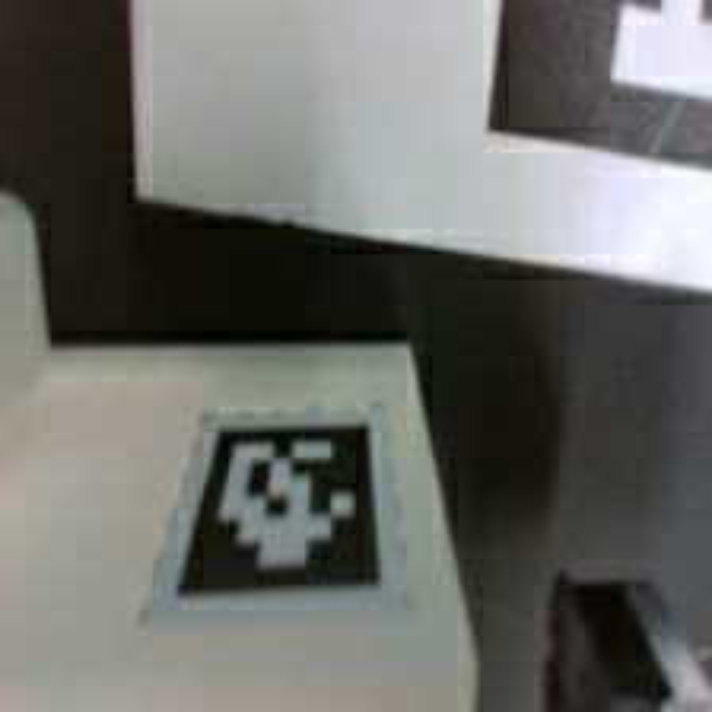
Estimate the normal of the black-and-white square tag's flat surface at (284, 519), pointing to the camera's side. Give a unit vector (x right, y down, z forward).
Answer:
(0.01, -0.92, -0.39)
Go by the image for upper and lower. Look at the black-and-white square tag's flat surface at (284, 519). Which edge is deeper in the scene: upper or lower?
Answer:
The upper edge
